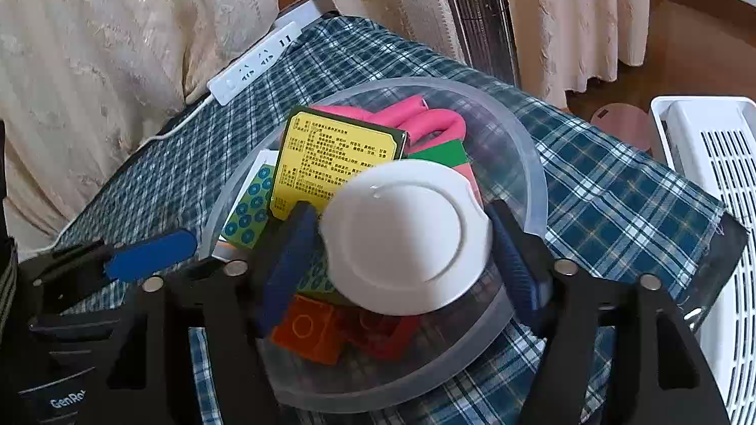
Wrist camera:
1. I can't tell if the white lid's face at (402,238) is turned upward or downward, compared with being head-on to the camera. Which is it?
Up.
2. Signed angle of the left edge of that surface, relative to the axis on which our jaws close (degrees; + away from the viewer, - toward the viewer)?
4
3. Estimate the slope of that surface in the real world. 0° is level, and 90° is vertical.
21 degrees.
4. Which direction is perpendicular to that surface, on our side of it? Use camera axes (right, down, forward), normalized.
(-0.14, -0.31, -0.94)
